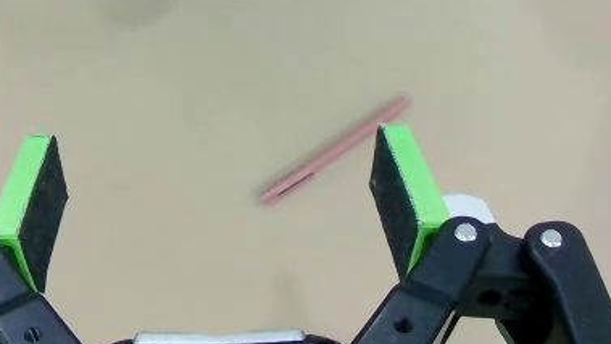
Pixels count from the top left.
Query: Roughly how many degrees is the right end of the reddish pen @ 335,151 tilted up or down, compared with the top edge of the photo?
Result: 35° up
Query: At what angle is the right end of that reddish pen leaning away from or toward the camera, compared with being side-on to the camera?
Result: 9° away from the camera
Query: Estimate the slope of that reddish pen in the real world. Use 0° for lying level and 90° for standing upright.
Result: 2°
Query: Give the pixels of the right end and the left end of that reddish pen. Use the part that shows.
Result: 407,98 and 260,201
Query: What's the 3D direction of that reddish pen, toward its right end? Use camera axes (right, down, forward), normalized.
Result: x=0.82, y=-0.56, z=0.10
